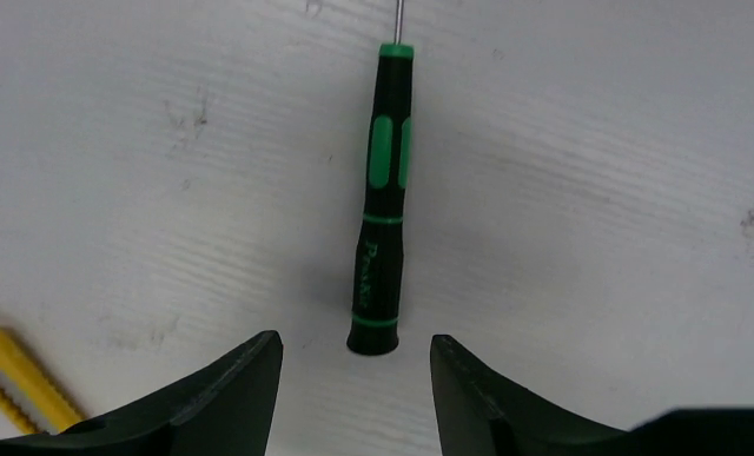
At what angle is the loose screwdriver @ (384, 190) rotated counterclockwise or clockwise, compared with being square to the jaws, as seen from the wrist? clockwise by 5°
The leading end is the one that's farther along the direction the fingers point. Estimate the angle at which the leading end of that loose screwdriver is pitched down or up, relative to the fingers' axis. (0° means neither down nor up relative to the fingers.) up by 59°
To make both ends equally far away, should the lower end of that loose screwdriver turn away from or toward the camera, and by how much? turn it toward the camera by 8°
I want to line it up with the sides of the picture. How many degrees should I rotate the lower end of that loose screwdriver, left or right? turn it right by 5°
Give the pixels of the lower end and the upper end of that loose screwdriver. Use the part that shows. (371, 355) and (400, 0)
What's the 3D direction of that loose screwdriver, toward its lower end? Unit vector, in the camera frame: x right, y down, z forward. [-0.08, 0.98, 0.20]
